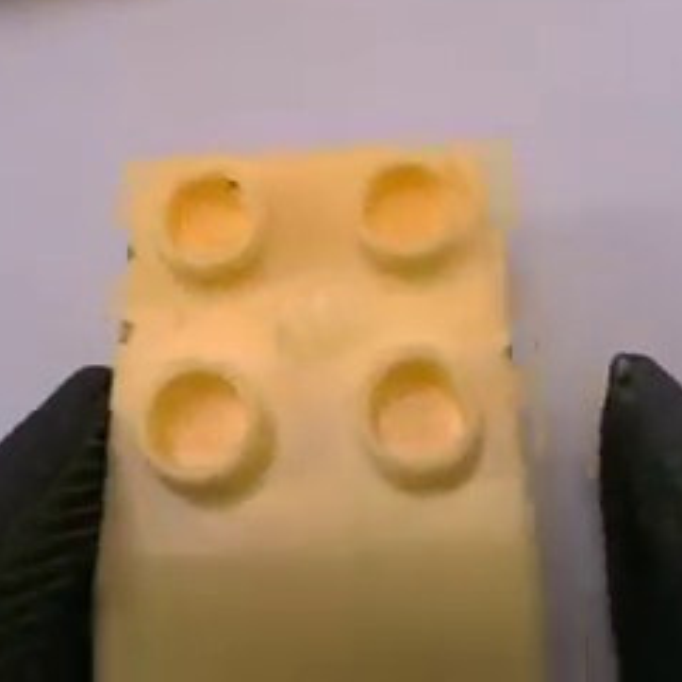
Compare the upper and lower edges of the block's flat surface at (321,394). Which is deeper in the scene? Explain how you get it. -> Normal (right, down, forward): (-0.03, -0.28, -0.96)
Result: the upper edge
